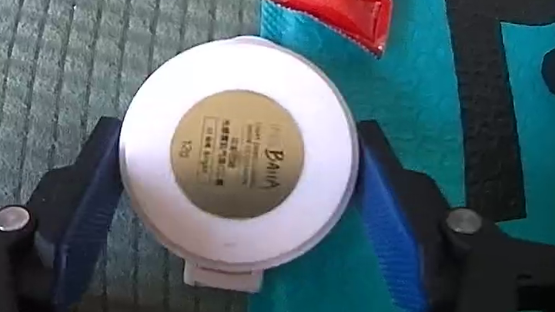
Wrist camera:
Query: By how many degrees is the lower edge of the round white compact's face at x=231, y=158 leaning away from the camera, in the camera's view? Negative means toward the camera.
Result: 0
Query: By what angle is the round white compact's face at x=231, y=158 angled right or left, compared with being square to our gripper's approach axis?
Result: 3° left
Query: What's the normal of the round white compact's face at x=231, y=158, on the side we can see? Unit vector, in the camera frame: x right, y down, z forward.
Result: (0.04, 0.00, -1.00)
